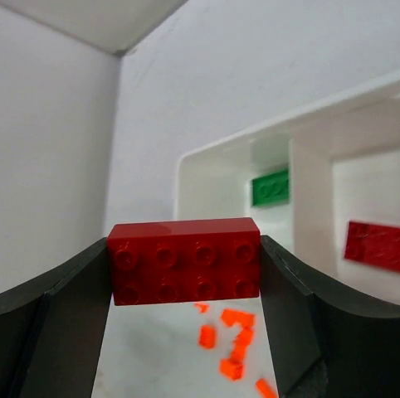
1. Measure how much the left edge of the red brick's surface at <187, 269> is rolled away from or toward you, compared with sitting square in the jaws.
Toward me by 2°.
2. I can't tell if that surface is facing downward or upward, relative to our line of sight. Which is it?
Downward.
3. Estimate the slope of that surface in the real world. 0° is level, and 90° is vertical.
56°.
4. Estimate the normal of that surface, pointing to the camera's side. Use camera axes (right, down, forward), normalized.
x=0.04, y=0.15, z=-0.99
